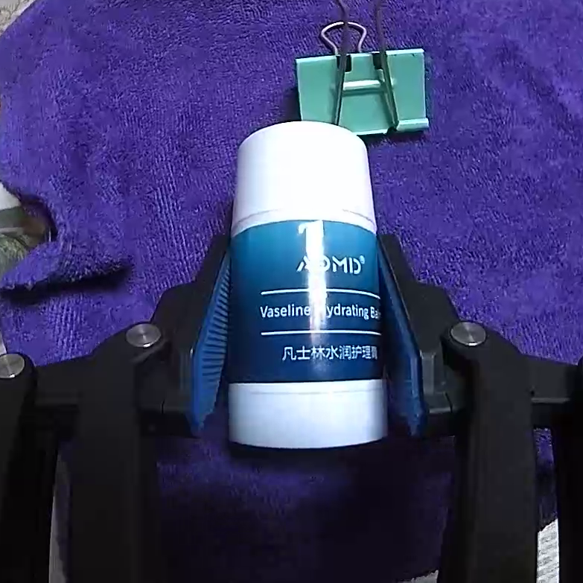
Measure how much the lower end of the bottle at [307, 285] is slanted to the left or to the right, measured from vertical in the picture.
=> 1° to the right.
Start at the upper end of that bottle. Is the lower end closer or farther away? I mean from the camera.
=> Closer.
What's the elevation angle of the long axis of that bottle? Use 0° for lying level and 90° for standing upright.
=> 1°.
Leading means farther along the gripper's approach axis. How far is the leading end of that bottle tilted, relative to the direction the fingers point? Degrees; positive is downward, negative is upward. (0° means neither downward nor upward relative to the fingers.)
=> -43
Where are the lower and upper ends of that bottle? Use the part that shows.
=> [310, 447] and [304, 121]
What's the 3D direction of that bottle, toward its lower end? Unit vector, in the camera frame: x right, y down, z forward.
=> x=0.00, y=0.98, z=-0.21
